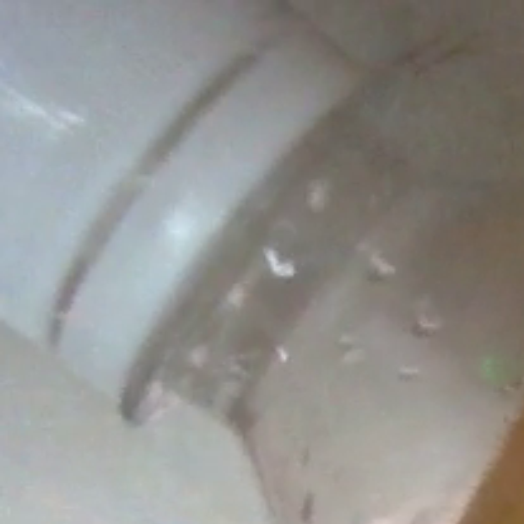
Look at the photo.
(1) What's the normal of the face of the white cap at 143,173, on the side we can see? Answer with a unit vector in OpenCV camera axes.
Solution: [-0.37, 0.37, -0.86]
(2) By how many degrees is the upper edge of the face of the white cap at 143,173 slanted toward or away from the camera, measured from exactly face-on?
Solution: Toward the camera by 20°.
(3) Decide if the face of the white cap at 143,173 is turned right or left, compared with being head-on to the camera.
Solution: Left.
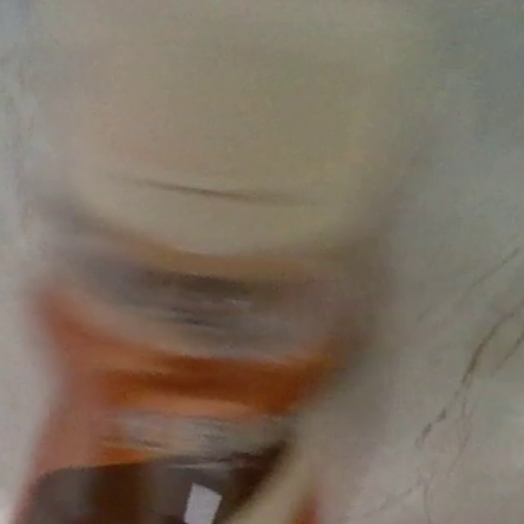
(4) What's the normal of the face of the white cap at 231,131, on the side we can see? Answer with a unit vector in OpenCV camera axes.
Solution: [-0.31, 0.54, -0.78]
